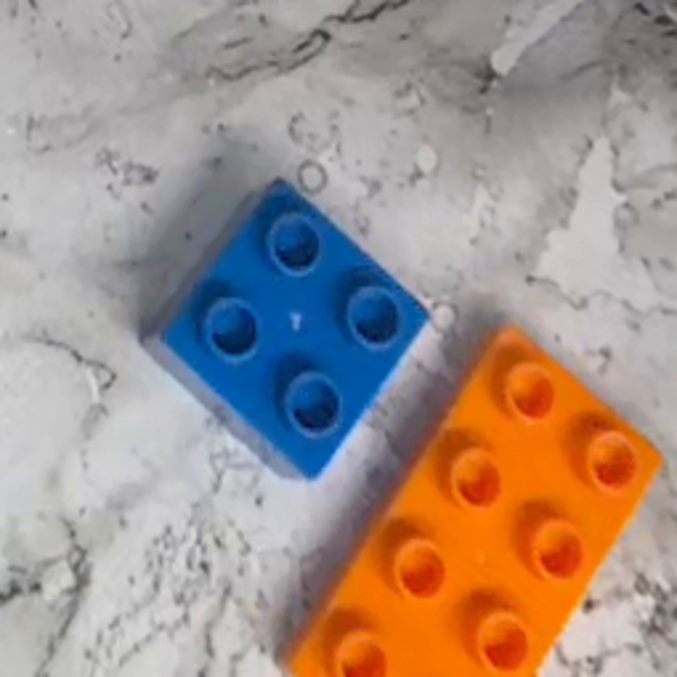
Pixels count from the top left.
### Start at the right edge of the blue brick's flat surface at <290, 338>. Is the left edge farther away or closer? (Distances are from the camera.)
Closer.

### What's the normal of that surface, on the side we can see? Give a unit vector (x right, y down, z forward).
x=0.27, y=-0.04, z=-0.96

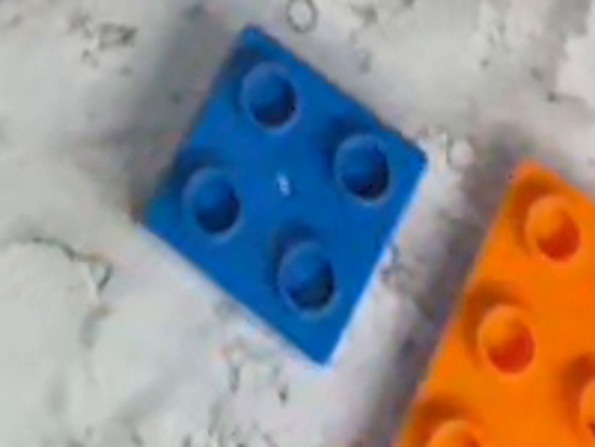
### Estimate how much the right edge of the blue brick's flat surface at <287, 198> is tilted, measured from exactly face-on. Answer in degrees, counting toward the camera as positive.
-5

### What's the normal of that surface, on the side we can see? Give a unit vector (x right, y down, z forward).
x=0.10, y=-0.05, z=-0.99

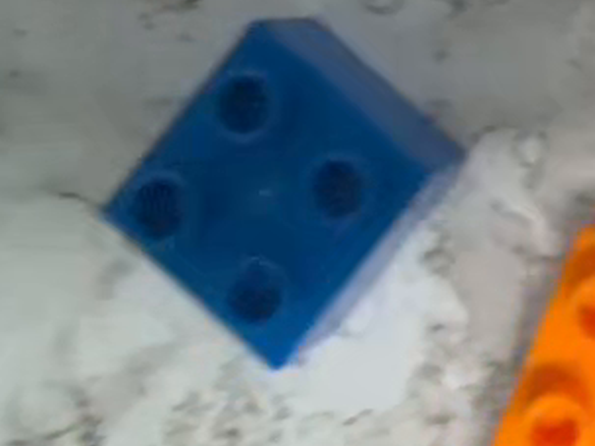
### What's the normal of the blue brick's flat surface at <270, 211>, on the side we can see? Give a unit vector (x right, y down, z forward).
x=-0.33, y=0.13, z=-0.93

